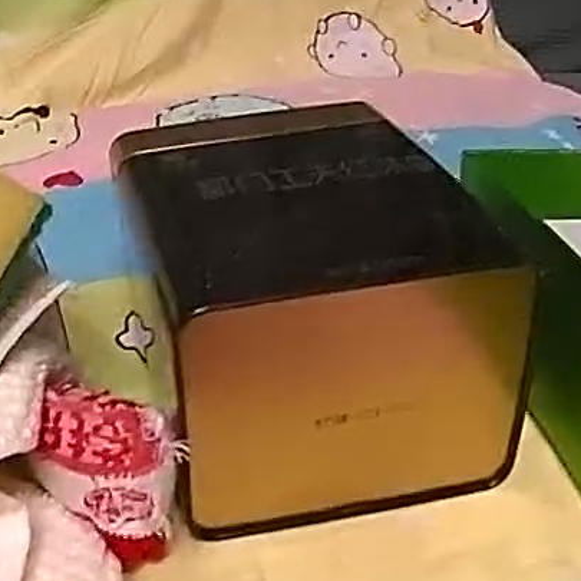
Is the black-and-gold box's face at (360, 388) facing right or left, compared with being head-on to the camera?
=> Right
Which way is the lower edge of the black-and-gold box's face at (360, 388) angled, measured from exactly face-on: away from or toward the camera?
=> Away from the camera
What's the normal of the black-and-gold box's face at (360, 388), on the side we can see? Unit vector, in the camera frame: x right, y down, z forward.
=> x=0.30, y=0.49, z=-0.82
